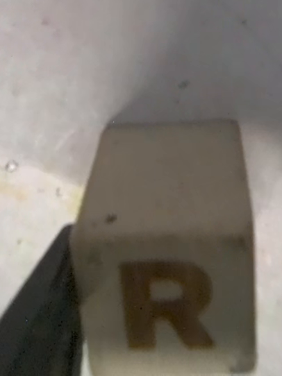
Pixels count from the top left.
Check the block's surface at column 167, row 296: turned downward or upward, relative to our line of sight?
Down

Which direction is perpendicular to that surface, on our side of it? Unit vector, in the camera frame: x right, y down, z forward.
x=-0.04, y=0.53, z=-0.85

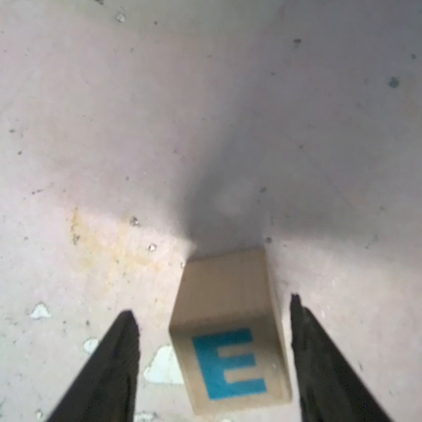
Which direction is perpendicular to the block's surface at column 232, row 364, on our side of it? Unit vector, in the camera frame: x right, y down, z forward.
x=-0.06, y=0.41, z=-0.91

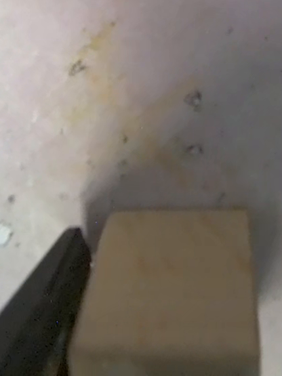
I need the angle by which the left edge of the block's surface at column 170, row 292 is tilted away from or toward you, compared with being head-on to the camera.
Away by 3 degrees

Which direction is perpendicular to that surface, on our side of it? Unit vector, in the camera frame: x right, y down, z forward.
x=-0.07, y=-0.76, z=-0.65

